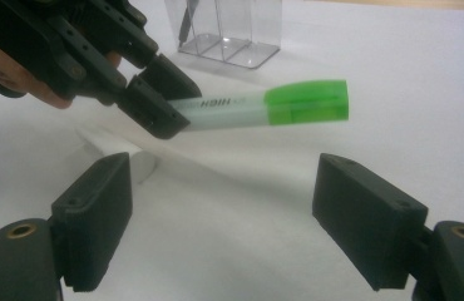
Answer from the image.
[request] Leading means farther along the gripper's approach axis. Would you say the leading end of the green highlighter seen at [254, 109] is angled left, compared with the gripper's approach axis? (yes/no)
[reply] Yes.
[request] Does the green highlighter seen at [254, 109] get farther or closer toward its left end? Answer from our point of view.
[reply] Farther.
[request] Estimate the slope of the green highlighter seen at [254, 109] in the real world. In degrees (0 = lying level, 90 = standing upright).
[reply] 10°.
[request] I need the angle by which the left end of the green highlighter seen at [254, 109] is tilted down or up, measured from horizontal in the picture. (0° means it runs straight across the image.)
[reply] 6° down.
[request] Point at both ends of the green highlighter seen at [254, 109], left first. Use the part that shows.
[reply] [171, 118] and [348, 99]
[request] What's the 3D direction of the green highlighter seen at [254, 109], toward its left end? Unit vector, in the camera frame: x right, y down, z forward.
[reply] [-0.95, 0.05, 0.32]
